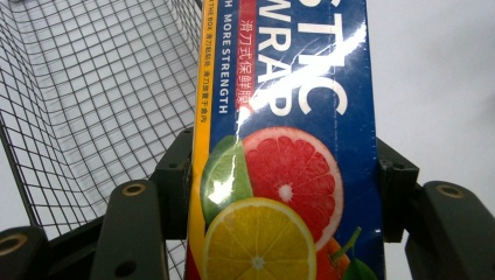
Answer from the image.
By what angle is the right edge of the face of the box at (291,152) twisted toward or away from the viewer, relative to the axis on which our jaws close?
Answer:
Away from the viewer by 1 degree
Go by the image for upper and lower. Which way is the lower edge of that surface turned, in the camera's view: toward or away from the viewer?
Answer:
Toward the viewer
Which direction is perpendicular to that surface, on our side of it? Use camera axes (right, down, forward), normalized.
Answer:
[0.02, -0.22, -0.98]
